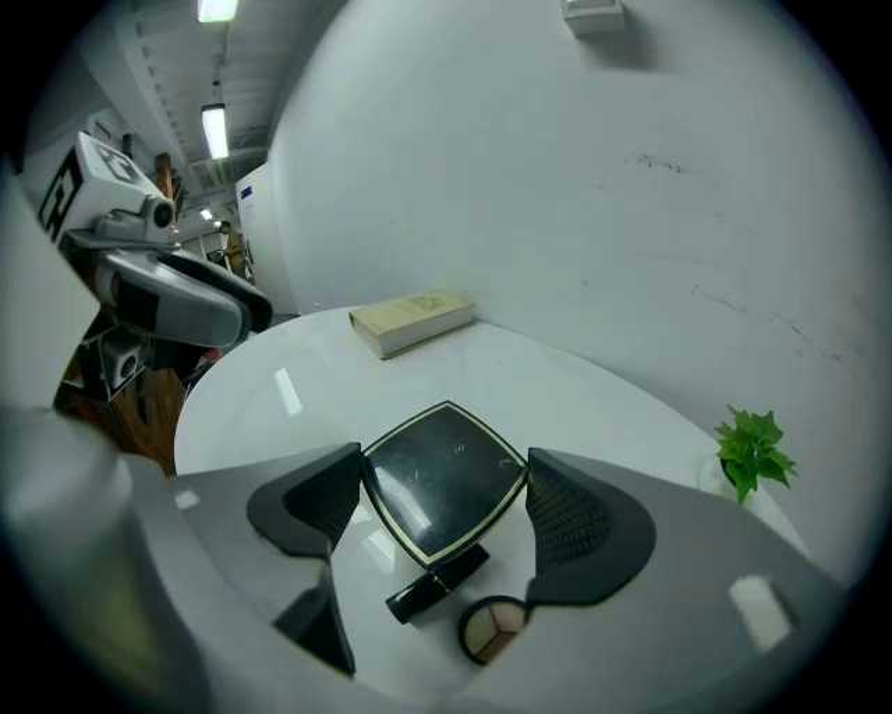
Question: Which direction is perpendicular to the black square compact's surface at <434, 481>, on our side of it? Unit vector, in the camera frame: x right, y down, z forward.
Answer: [0.01, -0.73, -0.68]

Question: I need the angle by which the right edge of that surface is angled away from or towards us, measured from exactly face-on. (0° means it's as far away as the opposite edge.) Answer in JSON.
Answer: {"direction": "towards", "degrees": 2}

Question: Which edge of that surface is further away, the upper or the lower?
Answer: Upper.

